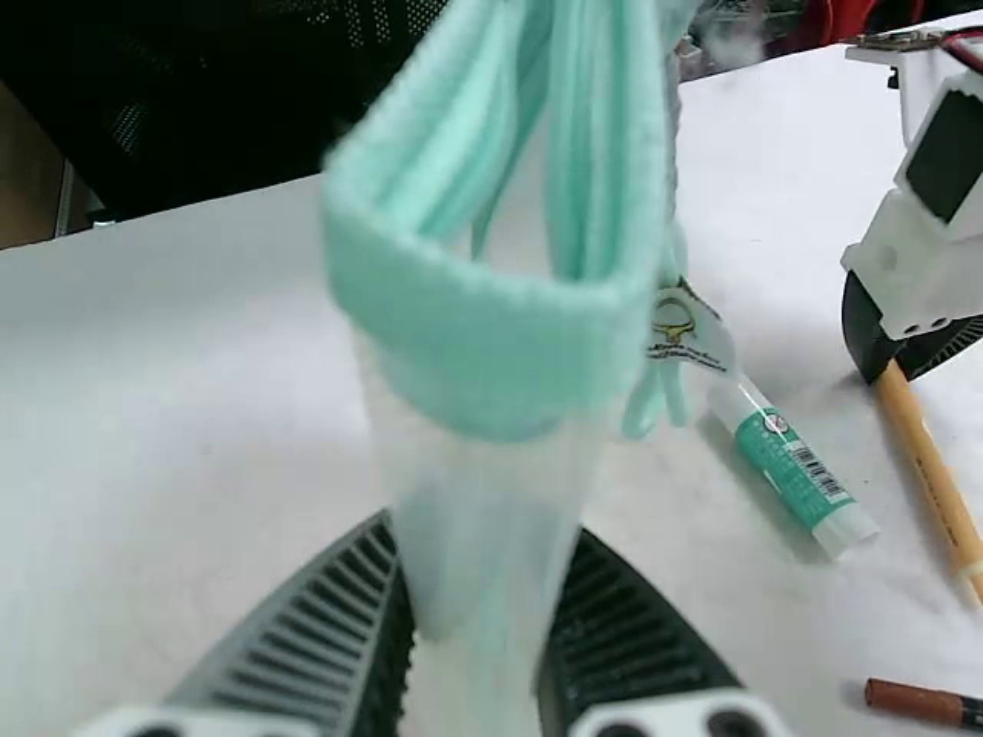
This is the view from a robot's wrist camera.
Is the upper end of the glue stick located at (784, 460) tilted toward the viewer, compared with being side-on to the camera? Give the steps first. Ends: upper (719, 382); lower (857, 546)
Axis, lower to upper (right, down, forward): (-0.33, -0.65, 0.69)
Result: no
